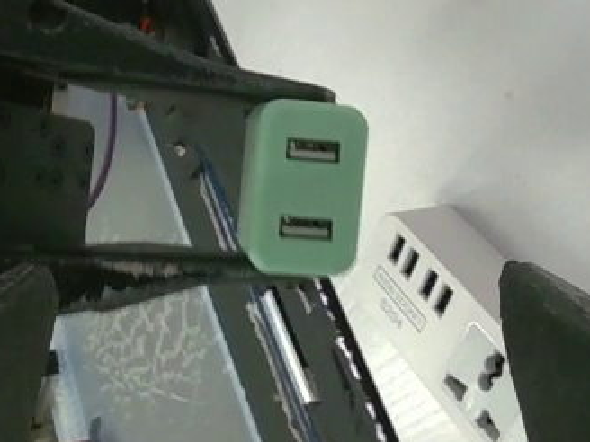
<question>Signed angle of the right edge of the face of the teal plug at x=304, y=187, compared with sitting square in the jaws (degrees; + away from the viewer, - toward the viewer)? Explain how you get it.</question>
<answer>Normal (right, down, forward): x=0.01, y=0.13, z=-0.99
Line between the fingertips: x=1.00, y=0.00, z=0.02
Result: 0</answer>
